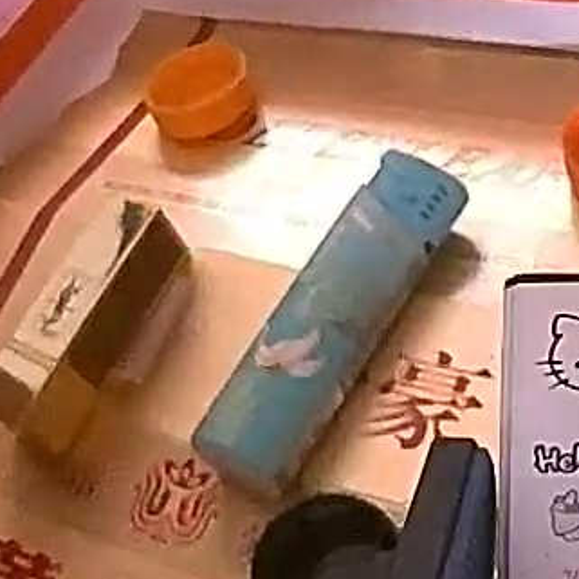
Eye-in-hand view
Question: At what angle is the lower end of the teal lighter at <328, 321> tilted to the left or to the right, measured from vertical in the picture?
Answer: to the left by 32 degrees

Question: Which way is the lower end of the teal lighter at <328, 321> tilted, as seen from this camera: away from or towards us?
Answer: towards us

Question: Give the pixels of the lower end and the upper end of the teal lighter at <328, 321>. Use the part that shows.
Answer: <228, 482> and <432, 161>

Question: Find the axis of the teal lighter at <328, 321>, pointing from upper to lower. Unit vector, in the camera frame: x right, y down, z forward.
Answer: (-0.53, 0.78, -0.34)

